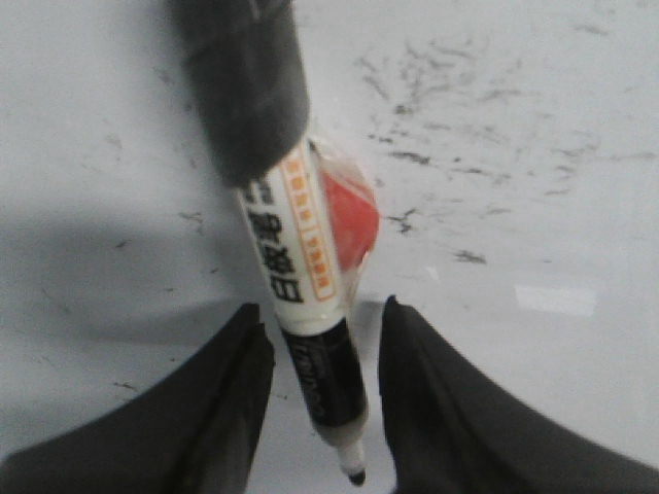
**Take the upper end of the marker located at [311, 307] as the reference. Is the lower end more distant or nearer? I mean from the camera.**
More distant.

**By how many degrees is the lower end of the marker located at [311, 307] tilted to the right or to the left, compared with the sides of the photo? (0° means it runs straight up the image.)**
15 degrees right.

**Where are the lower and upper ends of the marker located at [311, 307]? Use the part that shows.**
[357, 485] and [270, 148]

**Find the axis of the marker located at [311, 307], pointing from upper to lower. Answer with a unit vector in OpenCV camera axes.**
(0.19, 0.84, 0.51)

